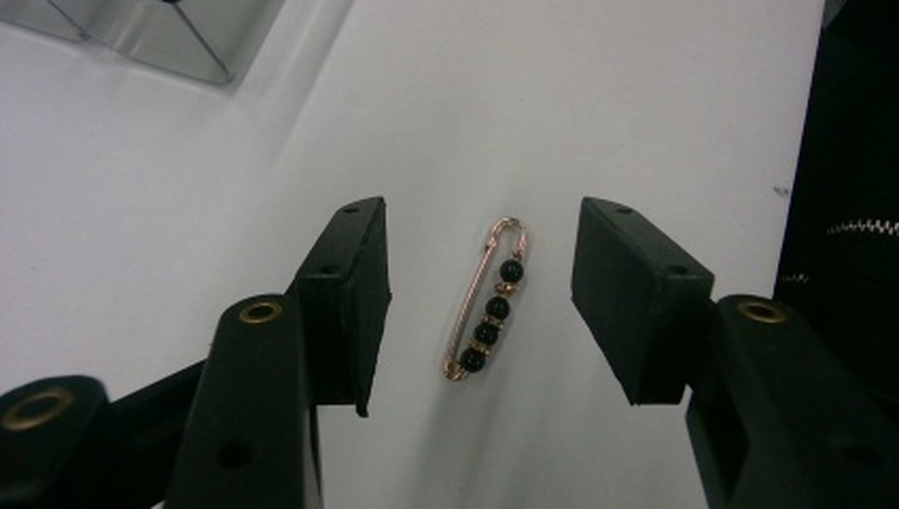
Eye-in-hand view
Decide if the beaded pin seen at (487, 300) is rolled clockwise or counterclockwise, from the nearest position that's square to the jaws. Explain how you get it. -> Ends: upper (517, 219); lower (457, 382)
Axis, lower to upper (right, down, forward): x=0.36, y=-0.88, z=0.32
Fingers: x=0.00, y=-0.30, z=0.95
Result: clockwise
